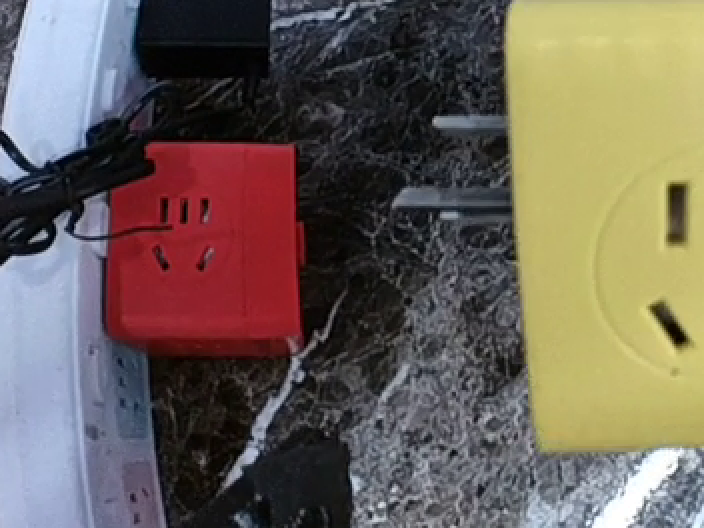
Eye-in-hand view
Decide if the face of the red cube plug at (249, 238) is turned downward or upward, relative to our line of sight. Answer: up
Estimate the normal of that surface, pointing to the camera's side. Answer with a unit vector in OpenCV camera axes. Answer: [0.05, -0.23, -0.97]
